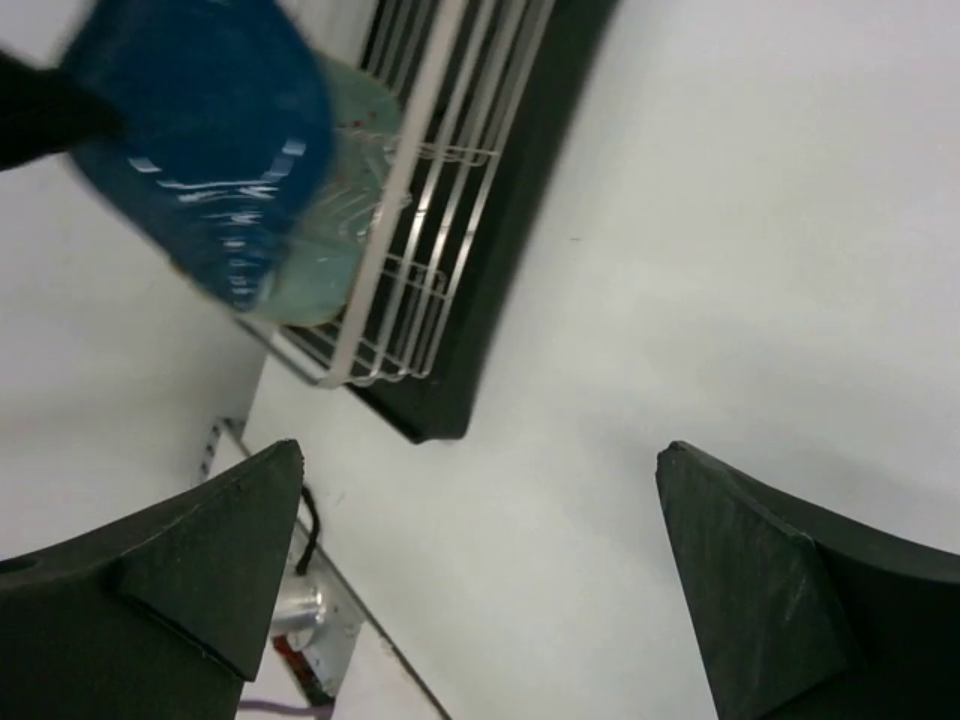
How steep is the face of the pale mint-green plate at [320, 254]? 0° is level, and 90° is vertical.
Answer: 74°.
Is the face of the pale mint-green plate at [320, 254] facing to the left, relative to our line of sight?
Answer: No.
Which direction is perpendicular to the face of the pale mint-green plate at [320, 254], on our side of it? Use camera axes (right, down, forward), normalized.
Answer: (0.42, 0.21, -0.88)
